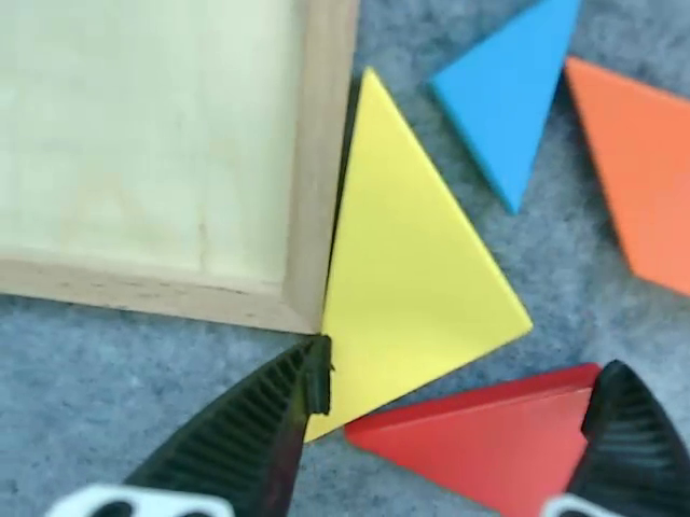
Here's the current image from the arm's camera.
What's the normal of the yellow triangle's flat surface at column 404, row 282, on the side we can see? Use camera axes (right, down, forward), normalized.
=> (-0.21, 0.37, -0.91)
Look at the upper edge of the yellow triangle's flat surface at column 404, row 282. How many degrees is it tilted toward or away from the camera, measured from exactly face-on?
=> 24° toward.
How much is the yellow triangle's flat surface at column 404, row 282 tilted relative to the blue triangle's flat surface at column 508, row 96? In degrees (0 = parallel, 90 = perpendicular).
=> 8°.
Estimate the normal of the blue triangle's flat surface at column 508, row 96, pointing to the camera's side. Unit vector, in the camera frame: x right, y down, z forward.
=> (-0.06, 0.38, -0.92)
